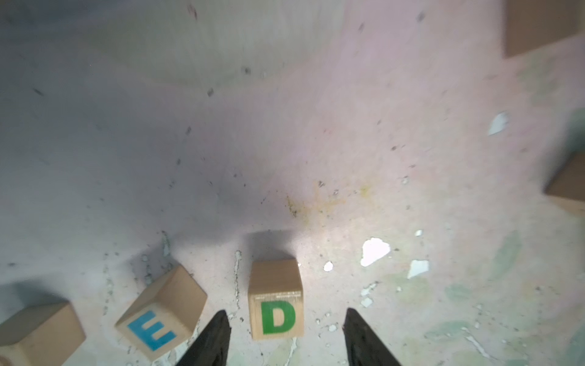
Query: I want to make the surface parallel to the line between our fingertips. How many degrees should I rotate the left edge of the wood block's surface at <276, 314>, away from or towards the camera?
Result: turn it away from the camera by 2 degrees
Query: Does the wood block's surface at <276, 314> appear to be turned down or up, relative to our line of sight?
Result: down
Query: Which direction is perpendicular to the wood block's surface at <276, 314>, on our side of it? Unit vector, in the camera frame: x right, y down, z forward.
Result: [0.06, 0.22, -0.97]
